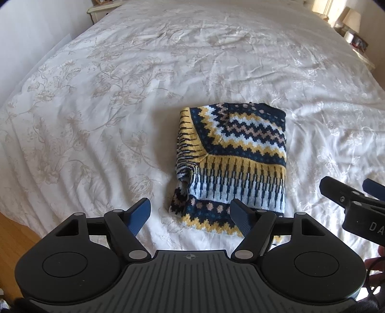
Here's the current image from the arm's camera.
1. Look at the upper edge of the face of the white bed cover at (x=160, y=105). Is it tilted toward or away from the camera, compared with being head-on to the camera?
Away
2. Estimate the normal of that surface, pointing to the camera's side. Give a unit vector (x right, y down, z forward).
(0.04, -0.44, -0.90)
